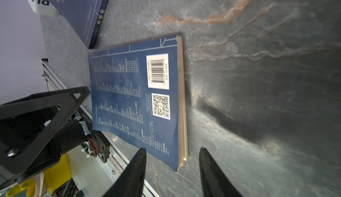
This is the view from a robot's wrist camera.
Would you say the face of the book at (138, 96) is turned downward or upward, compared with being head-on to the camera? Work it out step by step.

Normal (right, down, forward): (-0.58, 0.24, -0.78)
Result: Down.

